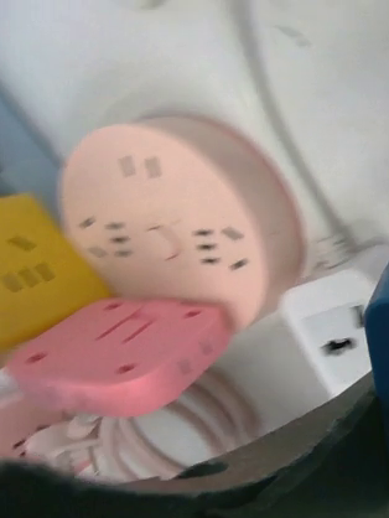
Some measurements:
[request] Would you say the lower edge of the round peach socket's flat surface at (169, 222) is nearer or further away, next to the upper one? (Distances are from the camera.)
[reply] further away
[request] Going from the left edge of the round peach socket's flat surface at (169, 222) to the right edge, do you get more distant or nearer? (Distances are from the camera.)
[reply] nearer
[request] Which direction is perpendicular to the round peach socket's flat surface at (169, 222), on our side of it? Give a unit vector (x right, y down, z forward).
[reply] x=-0.64, y=0.32, z=-0.70
